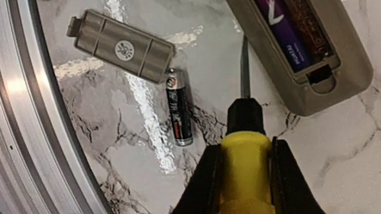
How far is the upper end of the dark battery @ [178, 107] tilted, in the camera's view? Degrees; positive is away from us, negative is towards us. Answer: -16
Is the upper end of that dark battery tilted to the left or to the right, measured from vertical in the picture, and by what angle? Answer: to the left by 8 degrees
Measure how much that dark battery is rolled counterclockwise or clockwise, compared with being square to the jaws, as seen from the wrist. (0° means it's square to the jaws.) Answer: counterclockwise by 6 degrees
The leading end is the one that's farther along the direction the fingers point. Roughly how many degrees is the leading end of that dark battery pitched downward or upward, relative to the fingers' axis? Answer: upward by 61 degrees
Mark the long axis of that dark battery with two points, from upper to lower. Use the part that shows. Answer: [173, 68] and [184, 146]
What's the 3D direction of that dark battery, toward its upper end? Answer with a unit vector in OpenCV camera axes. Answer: x=-0.12, y=-0.95, z=-0.28
